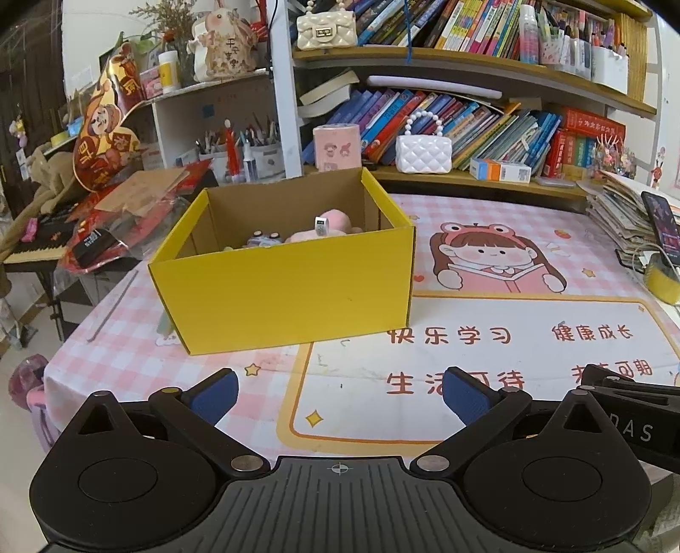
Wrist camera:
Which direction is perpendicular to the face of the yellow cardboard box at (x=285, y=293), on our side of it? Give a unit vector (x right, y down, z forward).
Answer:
[0.14, 0.56, -0.82]
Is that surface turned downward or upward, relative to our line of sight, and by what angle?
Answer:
37° downward
